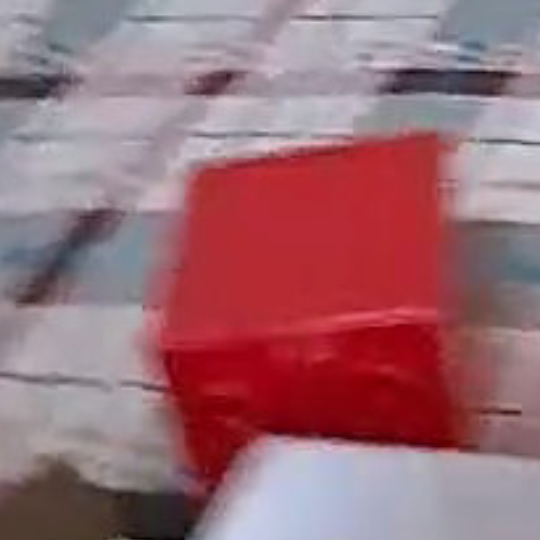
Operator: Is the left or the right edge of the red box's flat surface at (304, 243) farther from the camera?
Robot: left
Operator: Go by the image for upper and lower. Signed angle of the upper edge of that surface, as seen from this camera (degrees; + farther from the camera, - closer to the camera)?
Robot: 55
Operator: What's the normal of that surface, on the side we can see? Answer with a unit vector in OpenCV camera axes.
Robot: x=-0.20, y=-0.79, z=-0.58
